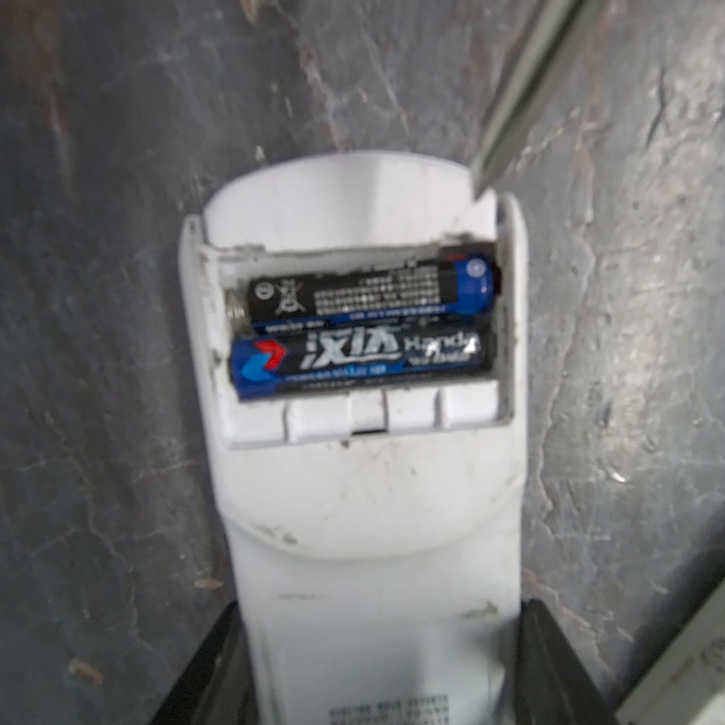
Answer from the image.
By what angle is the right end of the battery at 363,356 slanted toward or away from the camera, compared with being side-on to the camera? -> away by 1 deg
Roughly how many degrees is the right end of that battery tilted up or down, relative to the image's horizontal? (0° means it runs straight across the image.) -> up by 8 deg
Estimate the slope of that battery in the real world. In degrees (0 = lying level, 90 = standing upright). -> 5 deg
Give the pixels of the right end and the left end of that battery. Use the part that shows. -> 493,338 and 230,373
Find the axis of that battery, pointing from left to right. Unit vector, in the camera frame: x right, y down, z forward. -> (0.99, -0.12, 0.01)
